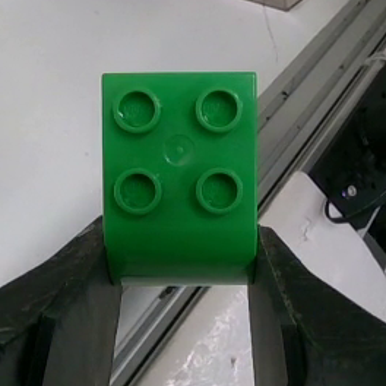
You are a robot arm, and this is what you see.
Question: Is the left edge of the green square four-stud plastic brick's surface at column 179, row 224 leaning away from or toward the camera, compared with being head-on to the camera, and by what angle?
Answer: 8 deg away from the camera

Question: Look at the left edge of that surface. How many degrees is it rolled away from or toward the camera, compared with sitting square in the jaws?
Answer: 5 deg away from the camera

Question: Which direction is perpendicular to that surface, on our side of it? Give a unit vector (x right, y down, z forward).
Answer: [-0.11, 0.09, -0.99]

